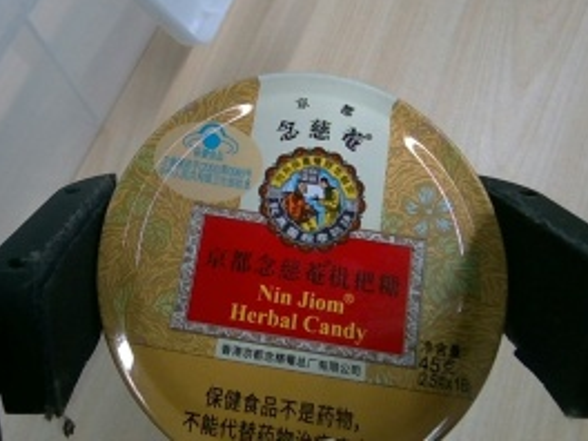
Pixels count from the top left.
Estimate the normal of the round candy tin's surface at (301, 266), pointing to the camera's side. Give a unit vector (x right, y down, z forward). [0.07, -0.08, -0.99]
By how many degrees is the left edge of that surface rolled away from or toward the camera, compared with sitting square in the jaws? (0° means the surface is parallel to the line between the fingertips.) Away by 1°.
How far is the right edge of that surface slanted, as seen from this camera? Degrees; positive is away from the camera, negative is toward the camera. 5
